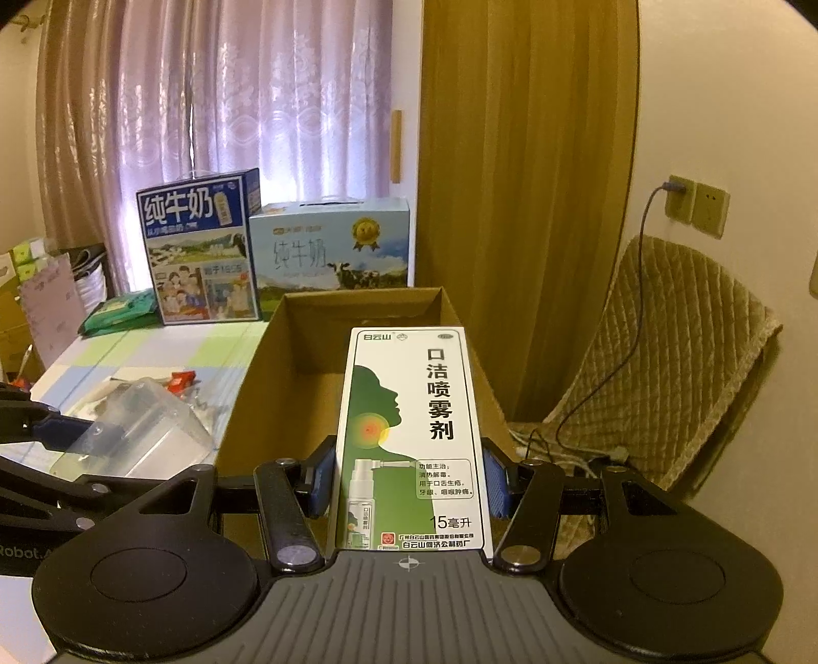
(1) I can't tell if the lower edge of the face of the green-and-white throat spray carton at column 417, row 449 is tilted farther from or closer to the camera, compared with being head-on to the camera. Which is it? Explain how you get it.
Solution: Normal (right, down, forward): (0.00, -0.74, -0.68)
Result: Closer to the camera.
